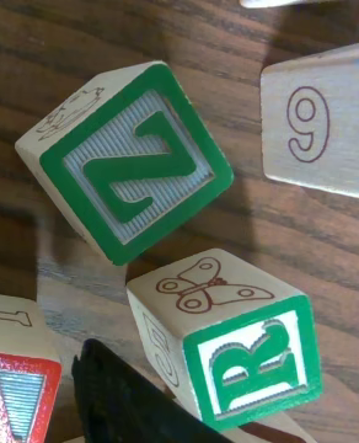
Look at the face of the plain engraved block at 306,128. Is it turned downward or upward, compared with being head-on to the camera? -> Downward
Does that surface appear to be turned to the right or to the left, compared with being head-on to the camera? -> To the left
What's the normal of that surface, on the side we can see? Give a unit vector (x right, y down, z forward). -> [-0.86, 0.22, -0.46]
